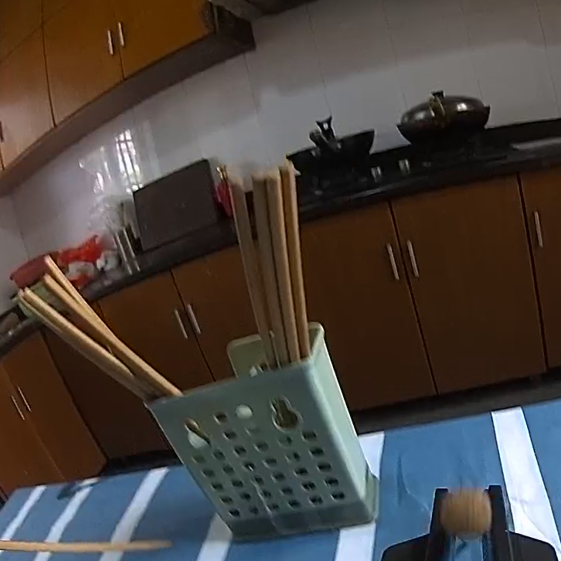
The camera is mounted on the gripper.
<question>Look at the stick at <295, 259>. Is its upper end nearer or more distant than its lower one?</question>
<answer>nearer</answer>
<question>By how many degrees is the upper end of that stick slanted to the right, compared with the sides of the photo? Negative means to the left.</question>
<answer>-5</answer>
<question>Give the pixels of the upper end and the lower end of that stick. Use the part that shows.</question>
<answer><288, 160> and <306, 358></answer>
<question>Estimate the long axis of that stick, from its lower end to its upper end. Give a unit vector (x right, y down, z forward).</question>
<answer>[-0.12, -0.79, -0.61]</answer>
